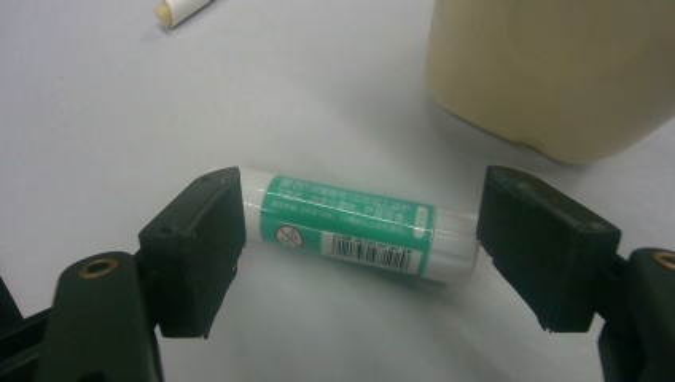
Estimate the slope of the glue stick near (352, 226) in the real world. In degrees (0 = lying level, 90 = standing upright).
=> 1°.
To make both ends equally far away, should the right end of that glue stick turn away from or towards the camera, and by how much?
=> Turn it 8° away from the camera.
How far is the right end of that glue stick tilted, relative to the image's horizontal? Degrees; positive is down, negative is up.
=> 12
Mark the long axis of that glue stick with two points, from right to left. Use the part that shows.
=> (477, 254) and (232, 200)
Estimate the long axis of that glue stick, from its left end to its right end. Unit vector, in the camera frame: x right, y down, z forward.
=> x=0.96, y=0.19, z=-0.19
